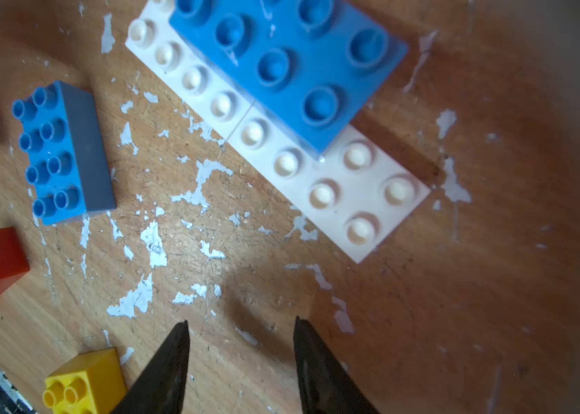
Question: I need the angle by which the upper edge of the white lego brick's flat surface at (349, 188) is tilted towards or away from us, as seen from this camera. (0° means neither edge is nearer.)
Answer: 0 degrees

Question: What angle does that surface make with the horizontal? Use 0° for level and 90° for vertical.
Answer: 3 degrees

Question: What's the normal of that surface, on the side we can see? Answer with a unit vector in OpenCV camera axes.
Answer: x=-0.05, y=0.08, z=-1.00

